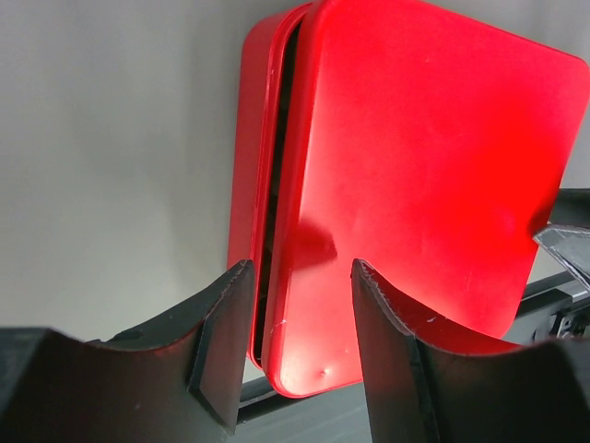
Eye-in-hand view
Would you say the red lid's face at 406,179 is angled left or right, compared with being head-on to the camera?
right

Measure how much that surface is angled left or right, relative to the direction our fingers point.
28° right

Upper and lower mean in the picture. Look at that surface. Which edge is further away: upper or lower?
lower

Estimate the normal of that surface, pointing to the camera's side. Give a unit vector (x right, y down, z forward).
(0.40, 0.31, -0.86)

